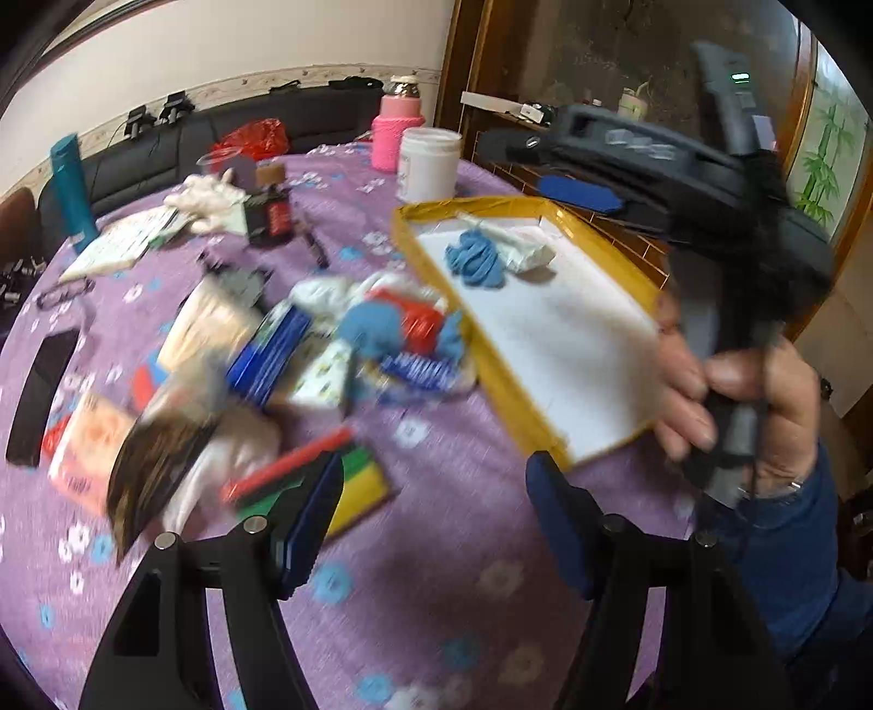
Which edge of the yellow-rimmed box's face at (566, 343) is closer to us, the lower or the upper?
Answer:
Lower
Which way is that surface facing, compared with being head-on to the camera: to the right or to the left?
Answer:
Right
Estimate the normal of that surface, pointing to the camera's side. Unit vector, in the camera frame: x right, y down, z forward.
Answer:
x=0.10, y=-0.64, z=-0.76
